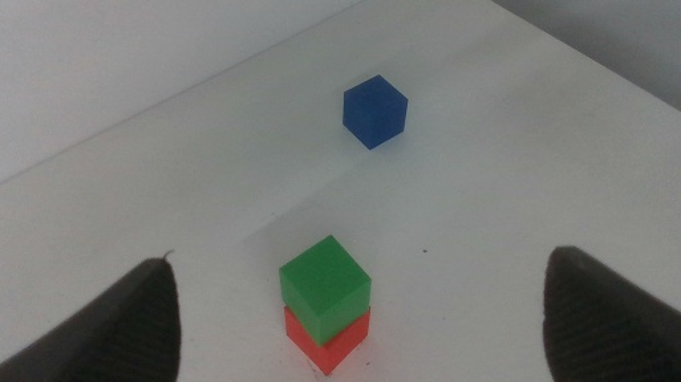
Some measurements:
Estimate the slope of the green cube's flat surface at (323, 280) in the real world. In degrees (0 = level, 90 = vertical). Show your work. Normal (right, down, forward): (0.02, -0.52, -0.86)
Up: (-0.02, -0.59, -0.81)
Result: 5 deg
